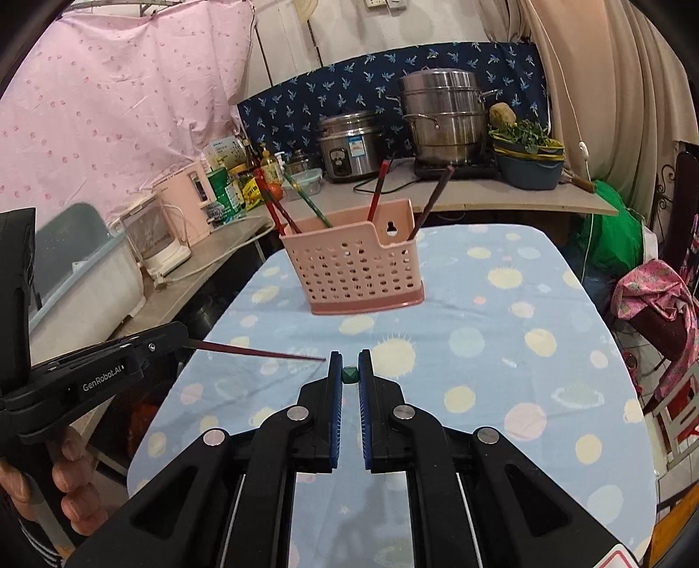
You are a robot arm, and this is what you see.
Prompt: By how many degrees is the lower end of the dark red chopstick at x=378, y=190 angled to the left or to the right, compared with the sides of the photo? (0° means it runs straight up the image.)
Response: to the left by 15°

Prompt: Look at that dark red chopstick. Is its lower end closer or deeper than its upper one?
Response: deeper

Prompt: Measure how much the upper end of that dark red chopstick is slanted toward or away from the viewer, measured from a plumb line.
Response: toward the viewer by 8°

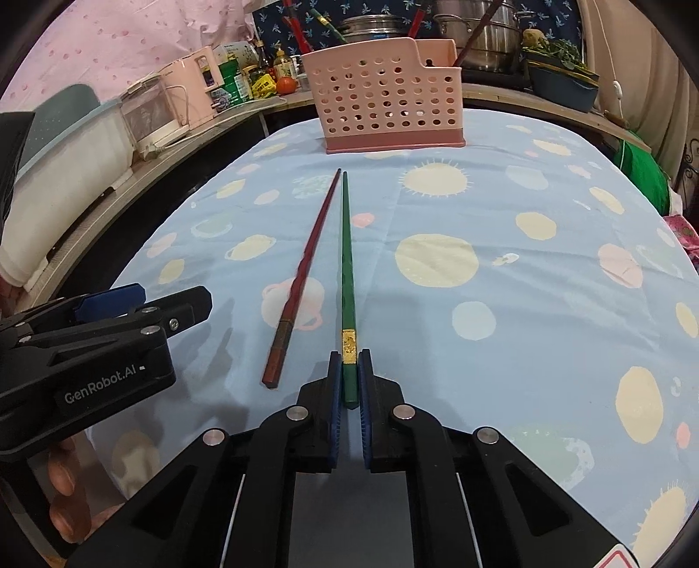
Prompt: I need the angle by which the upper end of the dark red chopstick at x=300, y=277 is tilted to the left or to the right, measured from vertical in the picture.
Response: to the right by 18°

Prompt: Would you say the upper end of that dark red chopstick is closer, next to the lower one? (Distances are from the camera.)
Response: no

